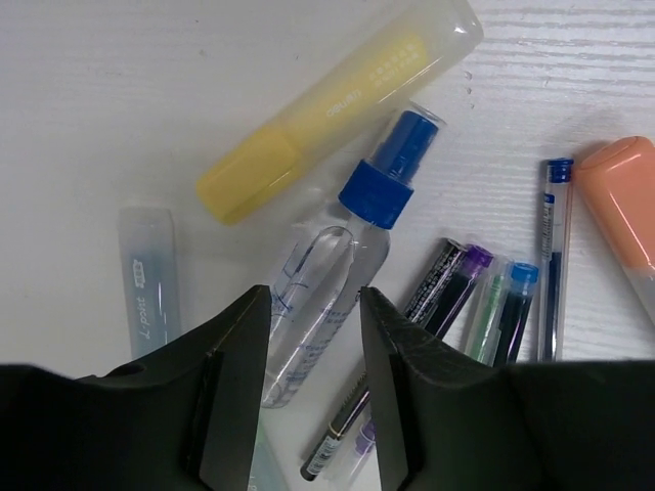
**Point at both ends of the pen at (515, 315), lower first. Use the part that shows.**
(503, 368) and (526, 263)

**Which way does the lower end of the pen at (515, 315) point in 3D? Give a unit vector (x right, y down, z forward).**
x=-0.08, y=0.97, z=0.25

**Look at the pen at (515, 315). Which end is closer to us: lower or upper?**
the upper end

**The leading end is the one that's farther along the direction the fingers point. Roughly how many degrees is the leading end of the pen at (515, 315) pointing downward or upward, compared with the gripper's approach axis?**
54° upward

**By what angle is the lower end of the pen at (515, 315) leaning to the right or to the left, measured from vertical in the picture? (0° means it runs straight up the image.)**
13° to the left

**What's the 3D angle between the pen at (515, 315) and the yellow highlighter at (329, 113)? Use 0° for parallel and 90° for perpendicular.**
49°

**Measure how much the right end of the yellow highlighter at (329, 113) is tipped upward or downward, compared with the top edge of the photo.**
38° upward

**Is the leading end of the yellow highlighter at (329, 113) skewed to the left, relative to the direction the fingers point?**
no

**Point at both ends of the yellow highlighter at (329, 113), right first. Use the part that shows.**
(469, 5) and (207, 208)

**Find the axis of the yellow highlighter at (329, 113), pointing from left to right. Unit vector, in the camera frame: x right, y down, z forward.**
x=0.80, y=-0.58, z=-0.13

